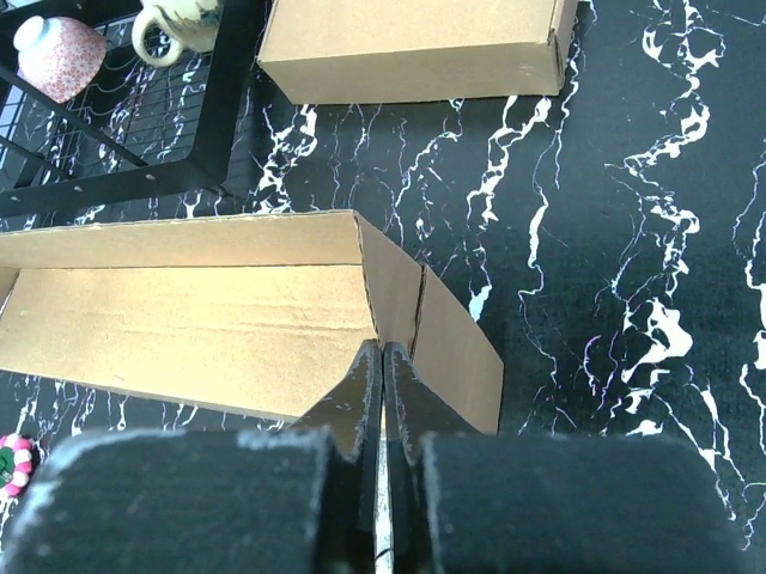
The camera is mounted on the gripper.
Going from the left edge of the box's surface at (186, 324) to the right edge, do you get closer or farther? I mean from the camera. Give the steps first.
Normal (right, down, forward): [-0.39, -0.32, -0.86]
Result: Closer.
